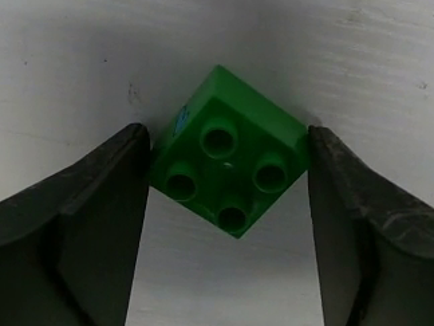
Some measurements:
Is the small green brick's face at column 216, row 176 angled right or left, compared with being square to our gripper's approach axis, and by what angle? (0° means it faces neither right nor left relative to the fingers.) 1 degree left.
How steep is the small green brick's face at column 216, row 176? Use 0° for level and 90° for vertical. 0 degrees.
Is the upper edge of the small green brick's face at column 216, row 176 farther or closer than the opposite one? Closer.
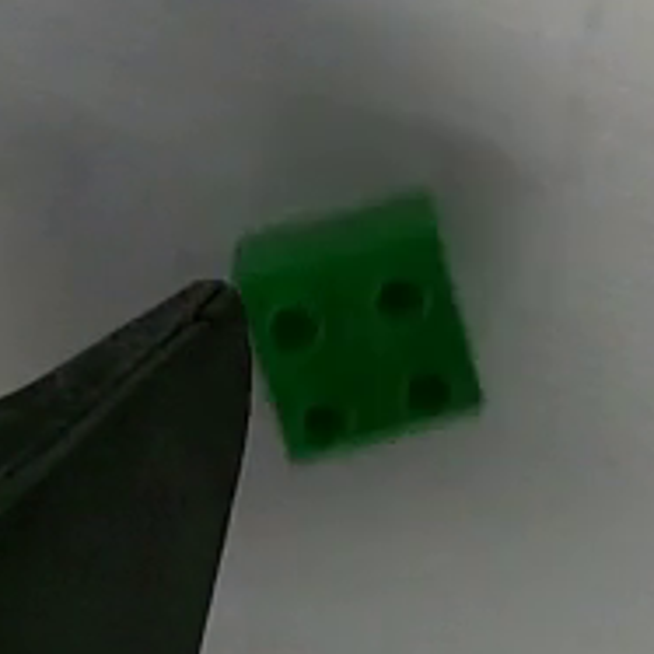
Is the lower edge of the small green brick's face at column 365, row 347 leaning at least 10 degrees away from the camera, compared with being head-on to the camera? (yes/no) Yes.
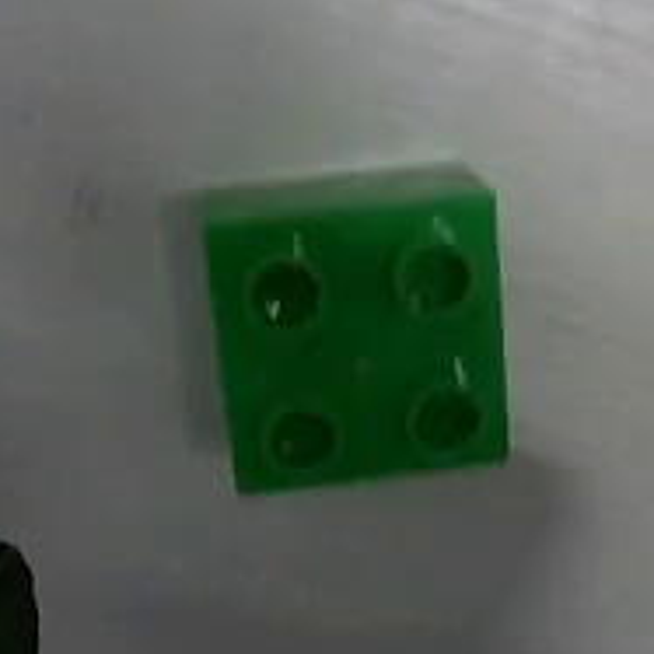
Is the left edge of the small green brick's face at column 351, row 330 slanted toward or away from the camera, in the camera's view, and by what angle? 8 degrees toward.
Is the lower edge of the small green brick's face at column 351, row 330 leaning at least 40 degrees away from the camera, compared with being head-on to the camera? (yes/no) No.
